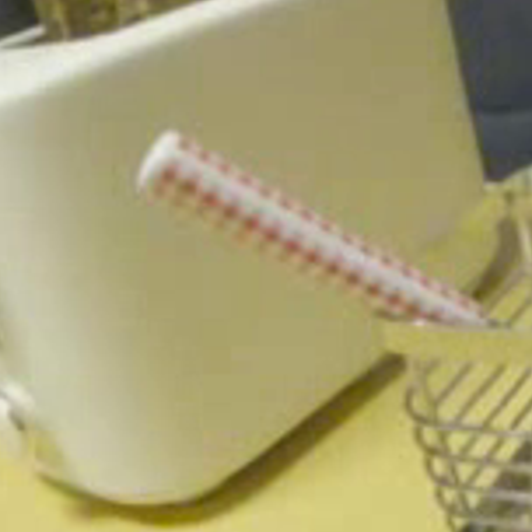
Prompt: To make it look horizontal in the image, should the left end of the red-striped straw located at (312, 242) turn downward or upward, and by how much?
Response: turn it 28° down

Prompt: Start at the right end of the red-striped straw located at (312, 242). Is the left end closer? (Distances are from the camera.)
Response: yes

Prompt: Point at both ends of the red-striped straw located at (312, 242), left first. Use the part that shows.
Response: (148, 152) and (482, 327)

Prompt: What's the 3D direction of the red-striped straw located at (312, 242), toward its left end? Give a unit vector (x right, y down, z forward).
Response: (-0.86, -0.48, -0.17)

